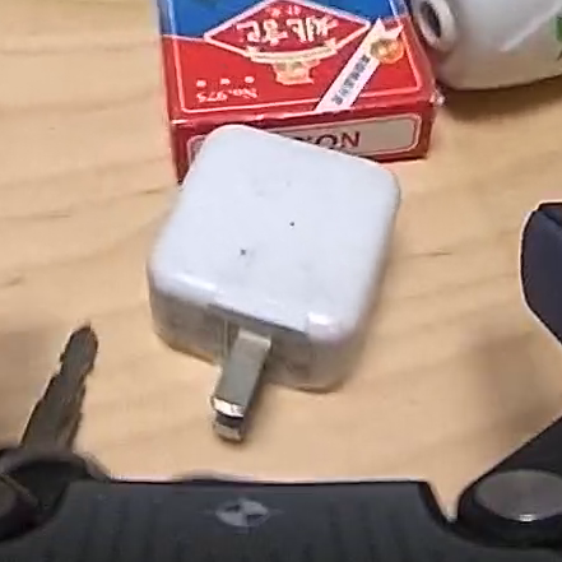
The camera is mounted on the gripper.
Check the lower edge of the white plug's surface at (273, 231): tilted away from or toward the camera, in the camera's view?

toward the camera

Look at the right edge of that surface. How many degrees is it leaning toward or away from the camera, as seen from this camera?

0 degrees

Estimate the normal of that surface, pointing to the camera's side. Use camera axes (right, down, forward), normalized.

x=0.01, y=-0.47, z=-0.88

